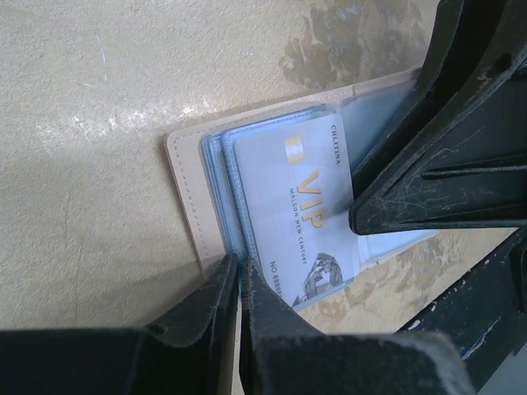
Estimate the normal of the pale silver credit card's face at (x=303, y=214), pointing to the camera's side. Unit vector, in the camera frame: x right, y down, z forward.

x=0.42, y=0.15, z=-0.89

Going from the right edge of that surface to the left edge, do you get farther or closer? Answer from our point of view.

closer

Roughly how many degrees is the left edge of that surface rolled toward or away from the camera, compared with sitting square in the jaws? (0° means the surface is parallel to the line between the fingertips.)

23 degrees toward the camera

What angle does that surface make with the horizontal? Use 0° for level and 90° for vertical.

10 degrees

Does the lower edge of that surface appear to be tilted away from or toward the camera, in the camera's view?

away from the camera

